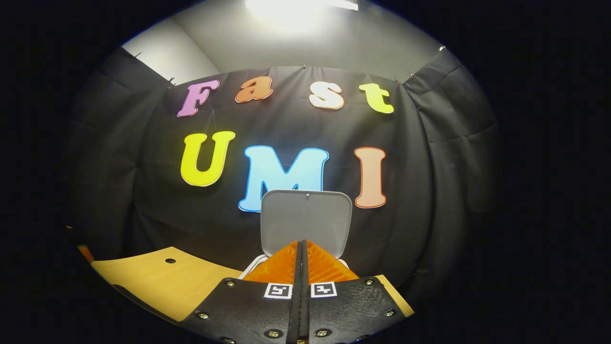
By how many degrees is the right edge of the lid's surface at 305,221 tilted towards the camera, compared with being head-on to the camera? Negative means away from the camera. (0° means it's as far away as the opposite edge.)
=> -6
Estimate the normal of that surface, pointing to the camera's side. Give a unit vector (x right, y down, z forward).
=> x=0.09, y=-0.01, z=-1.00
